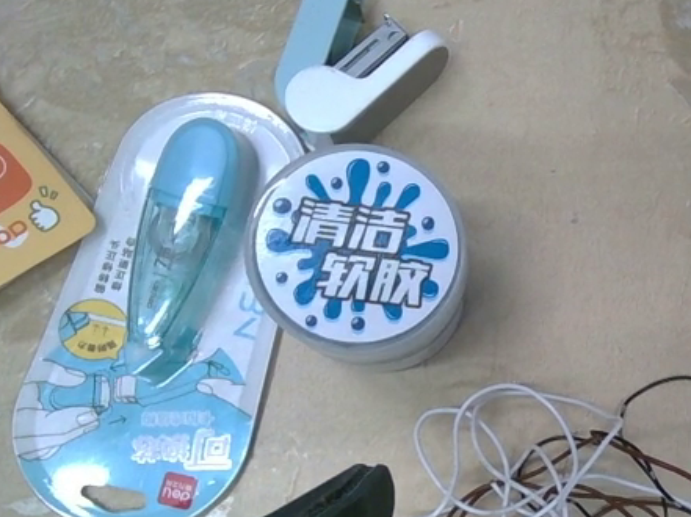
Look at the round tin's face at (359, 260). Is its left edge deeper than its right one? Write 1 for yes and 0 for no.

1

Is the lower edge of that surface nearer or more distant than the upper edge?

Nearer

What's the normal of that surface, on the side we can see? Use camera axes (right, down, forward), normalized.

[-0.16, -0.23, -0.96]

